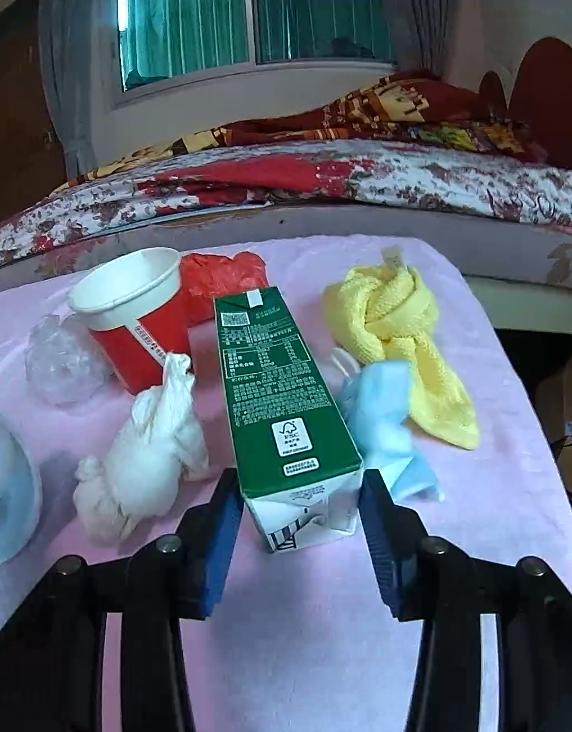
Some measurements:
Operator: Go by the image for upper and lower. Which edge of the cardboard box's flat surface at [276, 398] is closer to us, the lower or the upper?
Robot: Lower.
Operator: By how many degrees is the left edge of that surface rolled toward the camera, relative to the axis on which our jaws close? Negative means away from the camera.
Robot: -5
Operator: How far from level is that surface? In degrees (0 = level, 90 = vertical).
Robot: 2°.
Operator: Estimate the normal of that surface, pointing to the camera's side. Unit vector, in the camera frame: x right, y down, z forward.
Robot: [-0.10, -0.77, -0.63]
